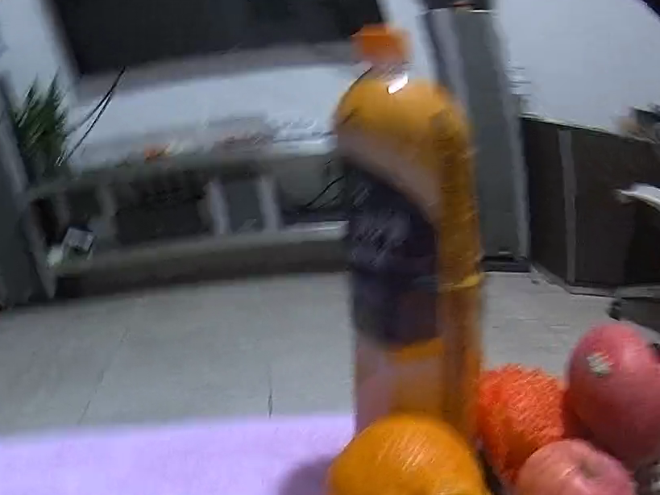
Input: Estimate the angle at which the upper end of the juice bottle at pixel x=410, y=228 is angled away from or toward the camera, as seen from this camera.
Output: Toward the camera by 6°
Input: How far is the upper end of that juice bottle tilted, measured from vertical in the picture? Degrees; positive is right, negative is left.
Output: -3
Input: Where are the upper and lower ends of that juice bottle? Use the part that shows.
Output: x=382, y=26 and x=405, y=434
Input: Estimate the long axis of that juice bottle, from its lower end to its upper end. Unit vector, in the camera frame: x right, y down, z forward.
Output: [-0.02, -0.99, -0.13]
